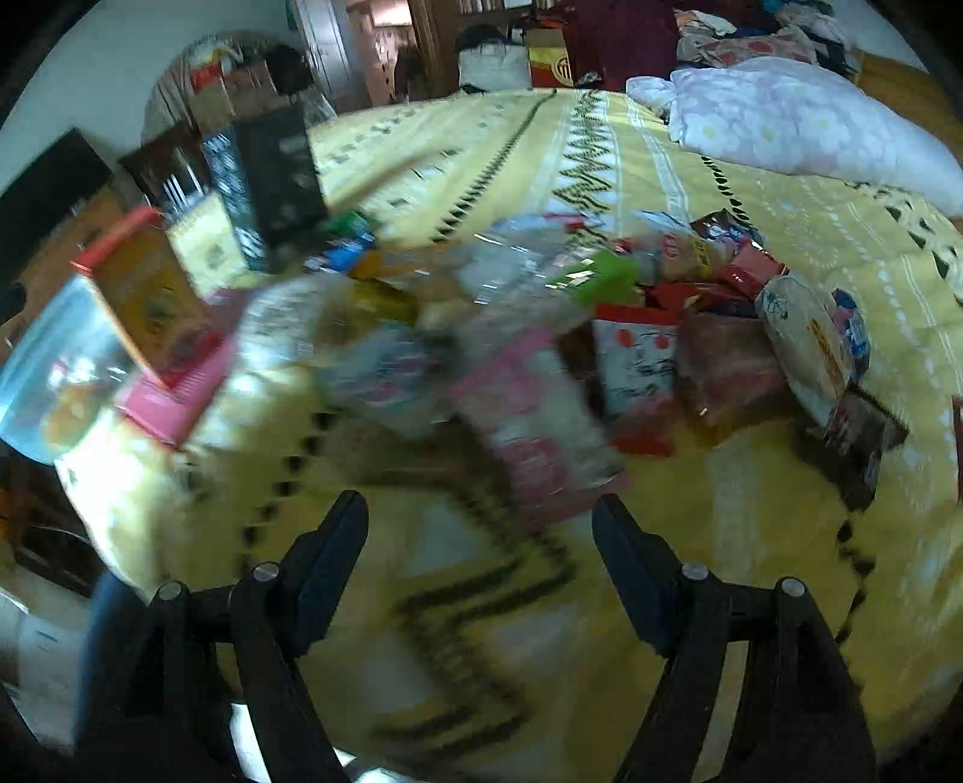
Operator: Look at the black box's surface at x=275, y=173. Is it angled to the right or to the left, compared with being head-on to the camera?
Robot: to the right
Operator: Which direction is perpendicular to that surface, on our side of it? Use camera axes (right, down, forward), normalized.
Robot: (0.85, 0.32, -0.41)
